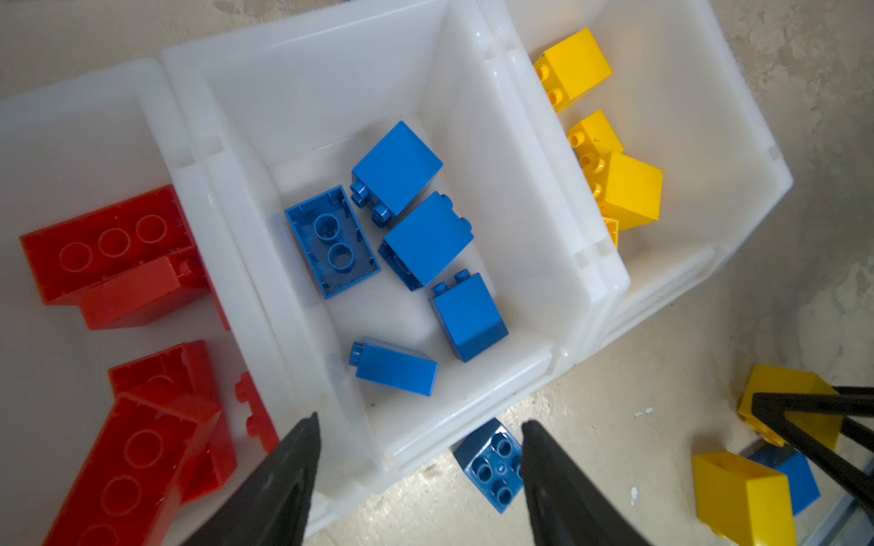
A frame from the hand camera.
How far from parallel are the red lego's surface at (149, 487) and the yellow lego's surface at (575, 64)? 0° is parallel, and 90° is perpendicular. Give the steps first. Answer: Normal (right, down, forward): [0.25, -0.13, -0.96]
Other normal: [0.25, -0.05, -0.97]
Result: 5 deg.
